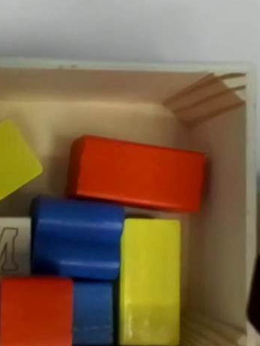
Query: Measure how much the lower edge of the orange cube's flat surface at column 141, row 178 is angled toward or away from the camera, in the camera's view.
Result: toward the camera by 3°
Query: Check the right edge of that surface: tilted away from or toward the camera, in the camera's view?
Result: away from the camera
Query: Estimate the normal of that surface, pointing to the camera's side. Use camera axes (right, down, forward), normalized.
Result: [0.28, -0.05, -0.96]
